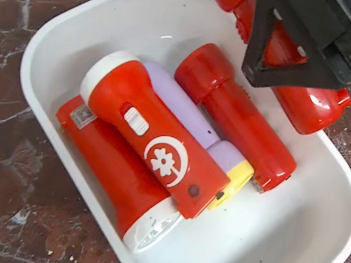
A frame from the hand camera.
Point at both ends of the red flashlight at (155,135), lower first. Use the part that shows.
(213,205) and (95,63)
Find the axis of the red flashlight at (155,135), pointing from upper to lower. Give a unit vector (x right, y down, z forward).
[0.66, 0.73, -0.19]
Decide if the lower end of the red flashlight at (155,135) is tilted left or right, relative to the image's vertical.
Right
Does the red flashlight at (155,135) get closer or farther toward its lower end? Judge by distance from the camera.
Closer
